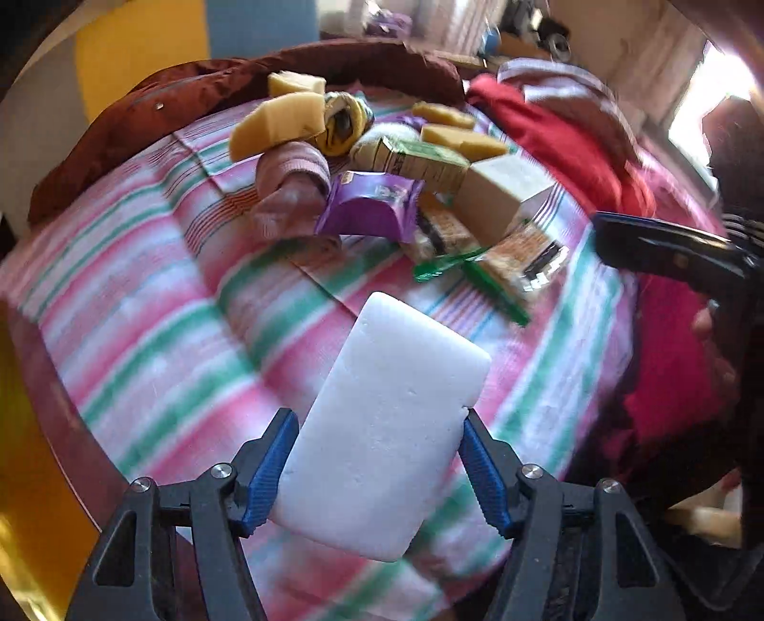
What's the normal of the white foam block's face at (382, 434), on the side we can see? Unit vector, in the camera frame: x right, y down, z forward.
(0.13, -0.36, -0.92)
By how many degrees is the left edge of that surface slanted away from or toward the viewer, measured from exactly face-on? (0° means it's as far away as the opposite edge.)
8° toward
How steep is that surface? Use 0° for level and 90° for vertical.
9°
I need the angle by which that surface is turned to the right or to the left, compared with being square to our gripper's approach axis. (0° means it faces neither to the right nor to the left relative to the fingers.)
7° right
